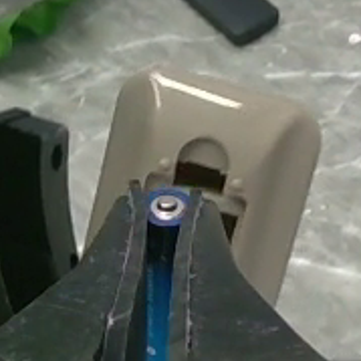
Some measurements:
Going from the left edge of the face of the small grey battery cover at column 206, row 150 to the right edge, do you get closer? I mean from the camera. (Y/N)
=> Y
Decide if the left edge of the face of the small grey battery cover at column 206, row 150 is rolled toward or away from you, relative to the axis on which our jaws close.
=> Away from me
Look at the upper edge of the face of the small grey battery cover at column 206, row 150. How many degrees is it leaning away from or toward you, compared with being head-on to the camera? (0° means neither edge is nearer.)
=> 5° toward me
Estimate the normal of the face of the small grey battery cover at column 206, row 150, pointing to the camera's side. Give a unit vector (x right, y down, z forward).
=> (-0.22, 0.11, -0.97)
